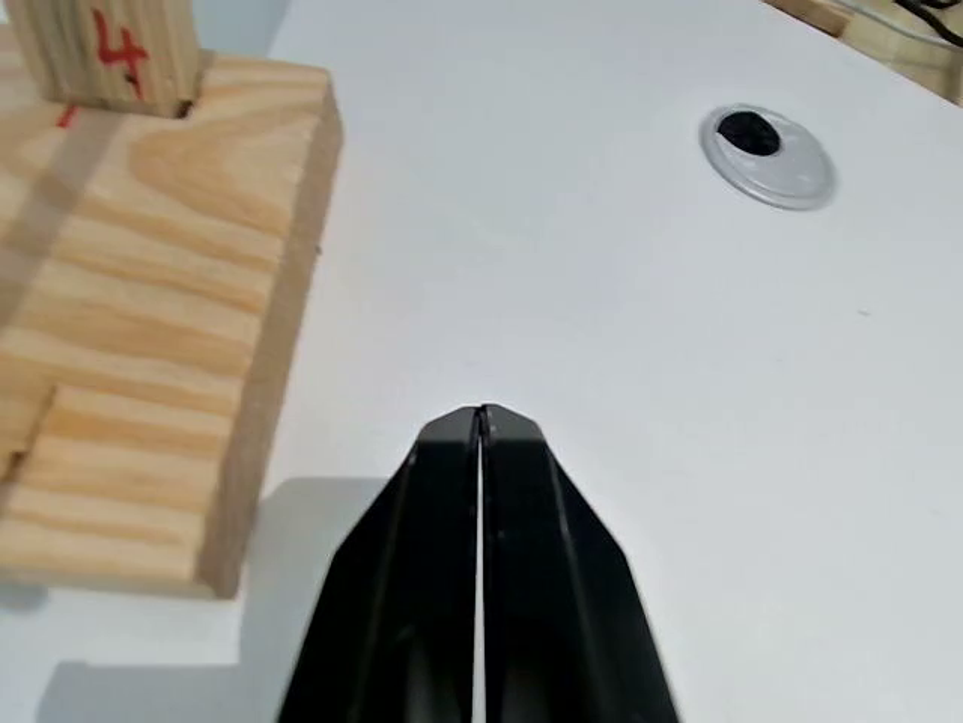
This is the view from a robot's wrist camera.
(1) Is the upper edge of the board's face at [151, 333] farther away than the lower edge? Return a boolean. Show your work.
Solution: Normal (right, down, forward): (0.12, -0.45, -0.89)
Result: true
